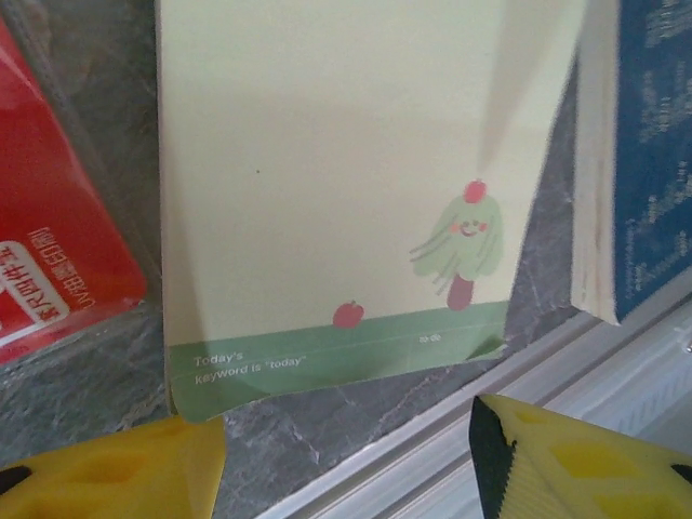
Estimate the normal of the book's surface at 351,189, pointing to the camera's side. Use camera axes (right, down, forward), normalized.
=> [0.46, 0.36, -0.81]
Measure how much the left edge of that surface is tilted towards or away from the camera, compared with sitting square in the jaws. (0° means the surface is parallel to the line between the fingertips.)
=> 28 deg towards
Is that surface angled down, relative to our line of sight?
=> yes
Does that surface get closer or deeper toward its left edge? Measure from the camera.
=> closer
